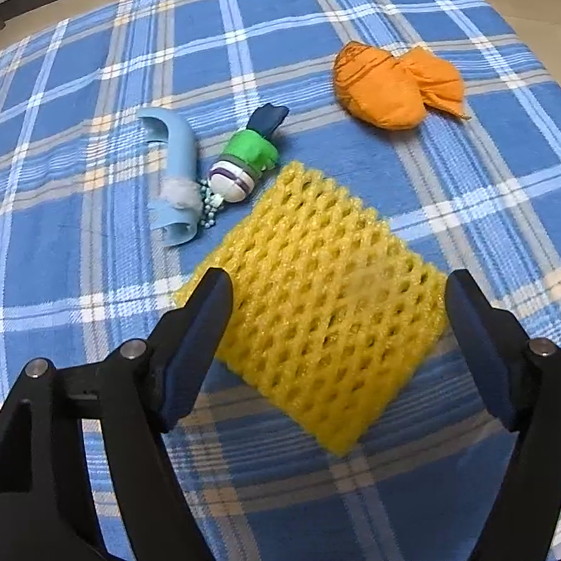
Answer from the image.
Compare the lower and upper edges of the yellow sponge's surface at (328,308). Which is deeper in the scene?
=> upper
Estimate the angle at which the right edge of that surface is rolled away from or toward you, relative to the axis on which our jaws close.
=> away by 1°
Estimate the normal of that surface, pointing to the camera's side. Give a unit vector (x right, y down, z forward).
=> (-0.12, -0.23, -0.96)
